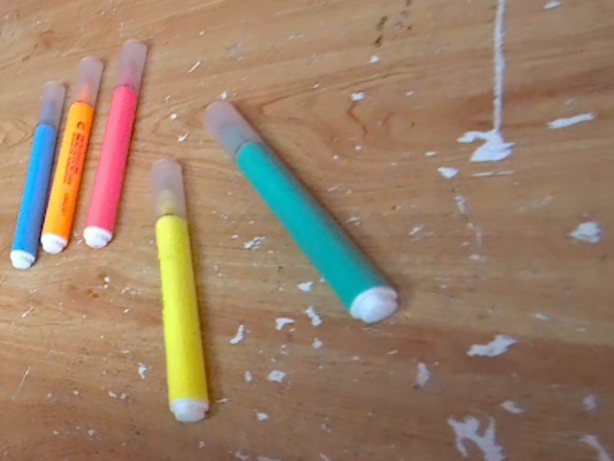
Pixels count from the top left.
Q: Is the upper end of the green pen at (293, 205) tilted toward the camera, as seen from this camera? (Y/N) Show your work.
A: Ends: upper (210, 104); lower (385, 317)
Axis, lower to upper (right, down, forward): (-0.48, -0.66, 0.57)
Result: N
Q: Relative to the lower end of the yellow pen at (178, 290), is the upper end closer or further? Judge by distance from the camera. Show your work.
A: Ends: upper (164, 160); lower (192, 421)
Axis, lower to upper (right, down, forward): (-0.19, -0.81, 0.55)
Result: further
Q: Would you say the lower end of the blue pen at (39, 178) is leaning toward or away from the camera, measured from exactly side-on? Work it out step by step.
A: Ends: lower (22, 269); upper (56, 82)
Axis, upper to lower (right, down, forward): (0.03, 0.85, -0.53)
Result: toward the camera
